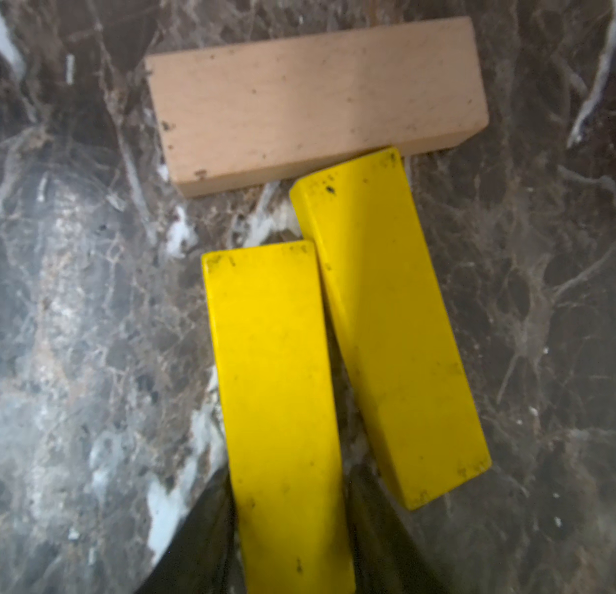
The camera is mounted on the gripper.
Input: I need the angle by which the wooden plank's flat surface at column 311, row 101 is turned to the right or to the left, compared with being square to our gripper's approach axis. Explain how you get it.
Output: Normal (right, down, forward): [0.23, 0.02, -0.97]
Fingers: [-0.04, -0.45, 0.89]
Result: to the right by 11 degrees
